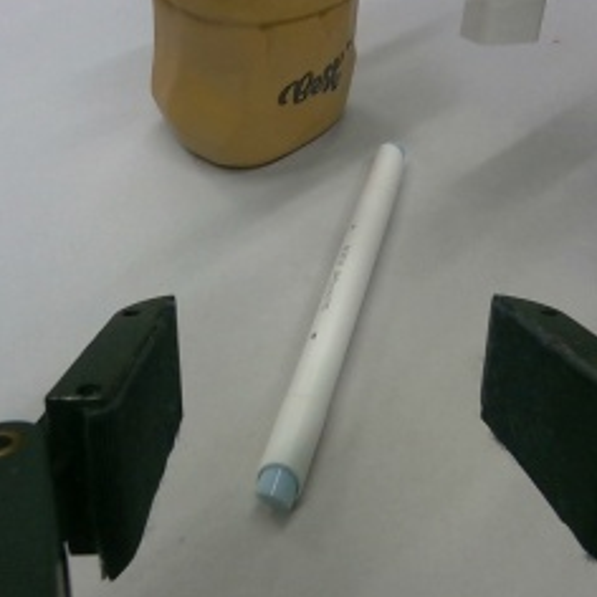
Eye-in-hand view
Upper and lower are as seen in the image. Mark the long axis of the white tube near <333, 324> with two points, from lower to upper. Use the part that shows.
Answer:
<271, 505> and <395, 146>
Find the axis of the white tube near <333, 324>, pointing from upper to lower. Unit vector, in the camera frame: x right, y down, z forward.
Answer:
[-0.31, 0.76, -0.57]
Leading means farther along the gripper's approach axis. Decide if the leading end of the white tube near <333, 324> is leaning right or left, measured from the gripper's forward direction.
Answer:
right
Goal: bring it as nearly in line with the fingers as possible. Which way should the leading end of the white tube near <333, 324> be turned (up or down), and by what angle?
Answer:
turn it 34 degrees down
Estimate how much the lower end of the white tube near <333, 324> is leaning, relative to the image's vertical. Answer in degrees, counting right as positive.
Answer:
-19
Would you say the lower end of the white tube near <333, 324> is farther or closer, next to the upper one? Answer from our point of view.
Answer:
closer
